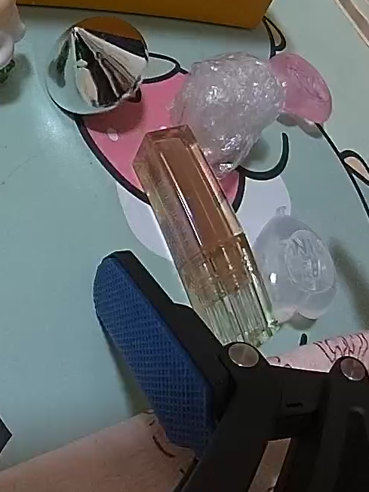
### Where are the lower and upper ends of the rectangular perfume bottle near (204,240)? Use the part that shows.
(245,354) and (152,129)

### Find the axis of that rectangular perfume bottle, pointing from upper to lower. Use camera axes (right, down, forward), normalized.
(0.41, 0.89, -0.20)

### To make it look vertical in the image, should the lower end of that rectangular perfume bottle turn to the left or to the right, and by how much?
Turn it 22 degrees left

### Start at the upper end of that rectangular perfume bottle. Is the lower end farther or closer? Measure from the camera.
Closer

